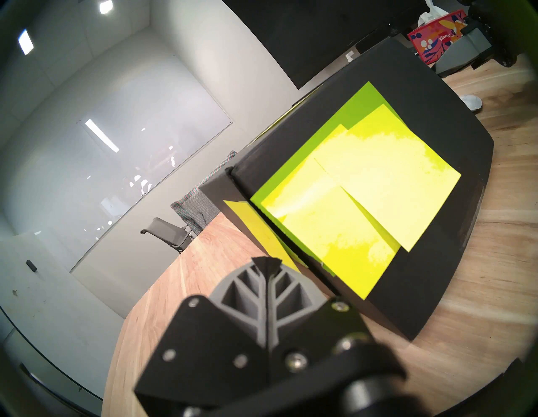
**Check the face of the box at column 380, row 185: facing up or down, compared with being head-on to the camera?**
up

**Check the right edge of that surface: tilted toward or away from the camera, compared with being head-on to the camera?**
away

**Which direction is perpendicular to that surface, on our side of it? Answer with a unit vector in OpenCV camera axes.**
(0.11, -0.20, -0.97)

